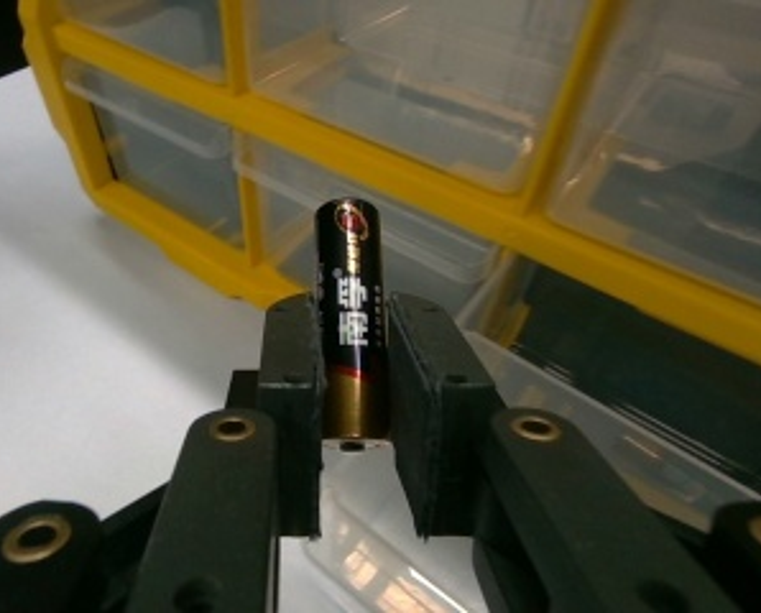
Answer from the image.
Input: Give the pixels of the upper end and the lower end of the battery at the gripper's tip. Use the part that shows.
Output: <346, 197> and <360, 448>
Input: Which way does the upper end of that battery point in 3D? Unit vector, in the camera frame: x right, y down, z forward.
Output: (-0.07, -0.97, 0.25)
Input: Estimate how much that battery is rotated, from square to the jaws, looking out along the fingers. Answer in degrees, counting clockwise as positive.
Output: -2
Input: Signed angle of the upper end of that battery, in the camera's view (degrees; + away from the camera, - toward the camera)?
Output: 13
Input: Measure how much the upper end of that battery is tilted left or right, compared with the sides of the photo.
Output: Left by 3 degrees
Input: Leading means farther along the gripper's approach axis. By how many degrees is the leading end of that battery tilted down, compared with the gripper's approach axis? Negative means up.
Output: -57
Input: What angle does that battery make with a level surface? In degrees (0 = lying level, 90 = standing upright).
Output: 27 degrees
